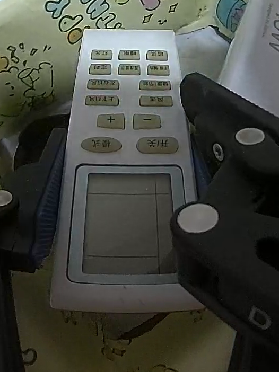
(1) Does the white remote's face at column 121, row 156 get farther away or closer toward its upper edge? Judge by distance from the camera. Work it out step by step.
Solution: Normal (right, down, forward): (0.03, -0.34, -0.94)
Result: Farther away.
